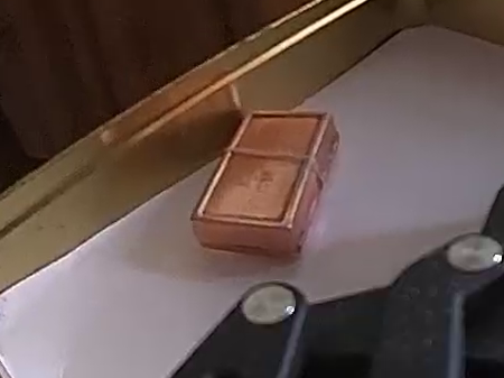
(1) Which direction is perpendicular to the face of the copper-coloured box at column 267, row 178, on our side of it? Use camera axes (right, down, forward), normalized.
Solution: [-0.26, -0.76, -0.60]
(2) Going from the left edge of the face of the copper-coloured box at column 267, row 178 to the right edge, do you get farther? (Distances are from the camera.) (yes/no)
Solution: no
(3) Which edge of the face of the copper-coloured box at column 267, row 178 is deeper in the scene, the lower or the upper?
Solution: the upper edge
